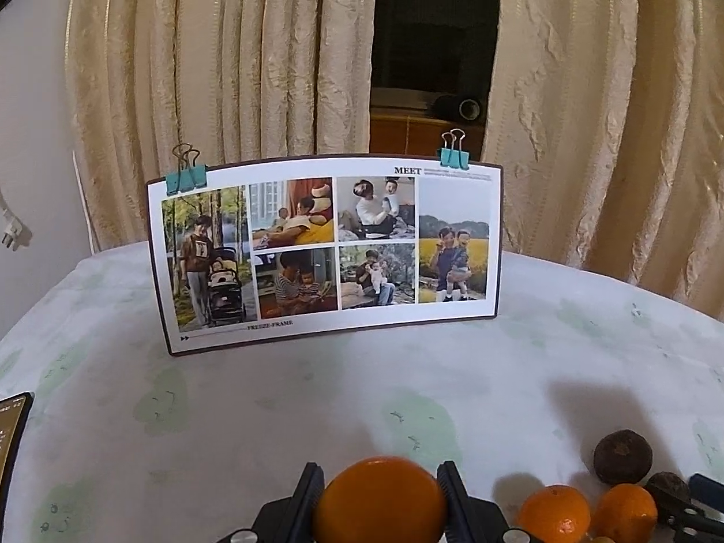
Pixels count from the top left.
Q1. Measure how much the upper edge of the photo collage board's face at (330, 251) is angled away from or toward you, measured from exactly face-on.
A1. Toward me by 5°.

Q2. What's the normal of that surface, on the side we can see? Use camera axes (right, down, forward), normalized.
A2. (0.21, 0.15, -0.97)

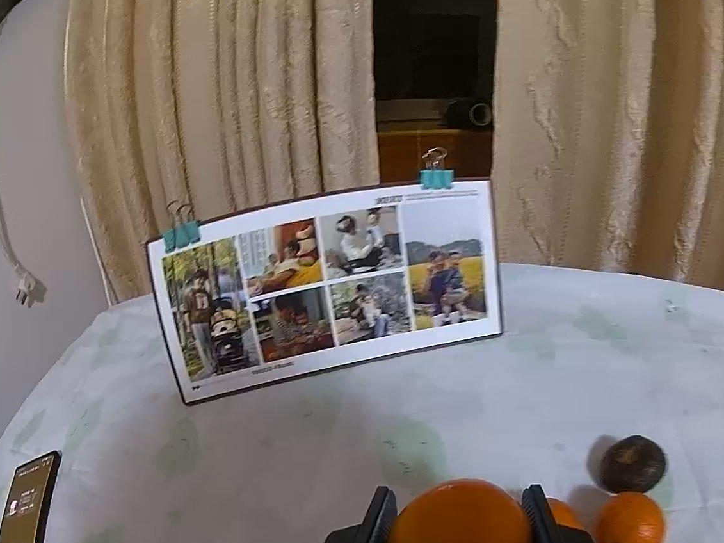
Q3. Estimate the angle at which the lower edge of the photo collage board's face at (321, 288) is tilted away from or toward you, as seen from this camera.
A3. Away from me by 6°.

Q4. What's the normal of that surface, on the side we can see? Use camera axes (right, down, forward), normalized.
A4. (0.11, 0.06, -0.99)

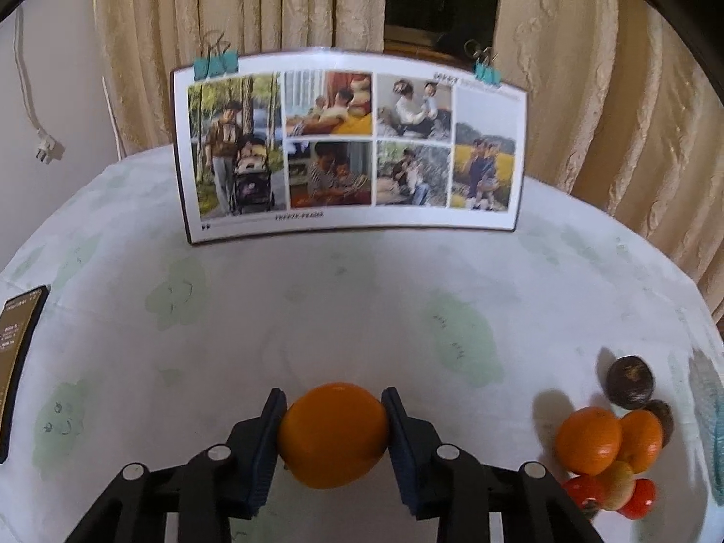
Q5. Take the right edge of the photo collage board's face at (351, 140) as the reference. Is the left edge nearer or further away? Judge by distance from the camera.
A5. Nearer.

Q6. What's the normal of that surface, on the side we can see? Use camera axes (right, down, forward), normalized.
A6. (0.22, 0.41, -0.88)

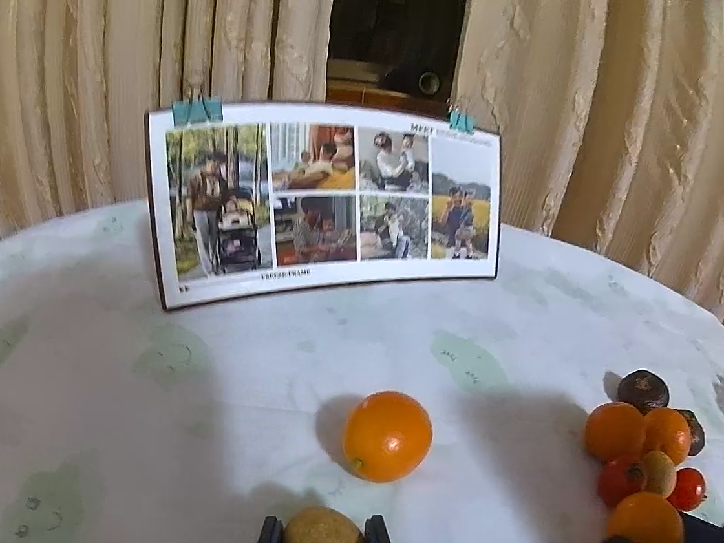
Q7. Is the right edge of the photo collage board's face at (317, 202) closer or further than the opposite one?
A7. Further.

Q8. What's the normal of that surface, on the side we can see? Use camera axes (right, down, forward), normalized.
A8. (0.44, 0.14, -0.88)

